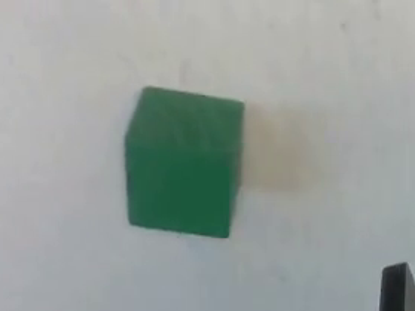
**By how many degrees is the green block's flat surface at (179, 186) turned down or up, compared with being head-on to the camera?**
Down by 34 degrees.

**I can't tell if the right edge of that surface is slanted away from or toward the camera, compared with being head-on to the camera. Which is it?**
Toward.

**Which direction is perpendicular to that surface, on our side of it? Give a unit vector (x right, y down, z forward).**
(-0.15, 0.53, -0.84)

